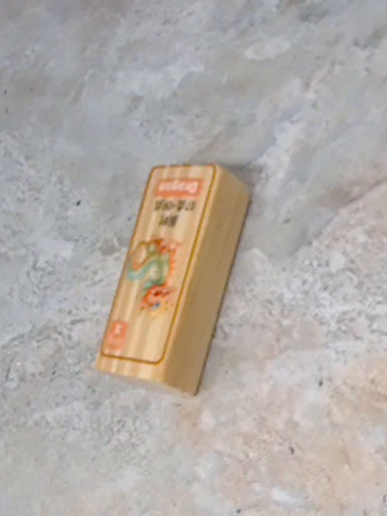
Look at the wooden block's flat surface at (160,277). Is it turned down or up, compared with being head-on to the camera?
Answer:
up
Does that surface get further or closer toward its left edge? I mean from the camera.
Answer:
further
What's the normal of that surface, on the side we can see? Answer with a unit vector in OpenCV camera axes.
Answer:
x=-0.63, y=-0.43, z=-0.64
